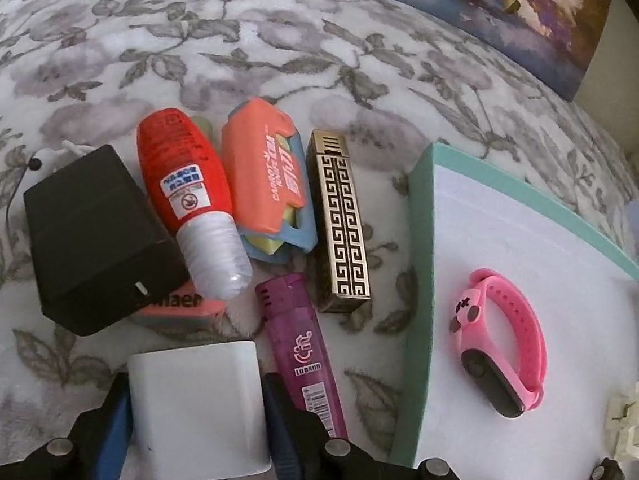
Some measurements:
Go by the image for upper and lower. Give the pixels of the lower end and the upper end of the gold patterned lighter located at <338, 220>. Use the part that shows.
<345, 312> and <323, 129>

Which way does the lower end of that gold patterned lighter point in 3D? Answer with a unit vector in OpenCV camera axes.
(0.06, 0.89, -0.45)

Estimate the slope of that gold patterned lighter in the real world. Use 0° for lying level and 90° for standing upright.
0 deg.

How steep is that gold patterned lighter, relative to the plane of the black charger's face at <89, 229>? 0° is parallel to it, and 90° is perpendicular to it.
6 deg.

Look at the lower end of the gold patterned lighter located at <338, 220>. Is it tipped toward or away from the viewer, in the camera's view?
Toward.

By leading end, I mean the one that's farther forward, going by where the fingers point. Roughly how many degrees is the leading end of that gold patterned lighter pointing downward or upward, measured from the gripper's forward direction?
Up by 57 deg.

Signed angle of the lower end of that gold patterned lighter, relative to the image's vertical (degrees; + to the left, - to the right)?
-7

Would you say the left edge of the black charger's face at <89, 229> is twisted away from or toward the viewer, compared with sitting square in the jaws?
Away.

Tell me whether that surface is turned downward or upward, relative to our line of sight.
Up.

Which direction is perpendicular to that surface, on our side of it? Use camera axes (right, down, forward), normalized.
(0.16, -0.54, -0.83)

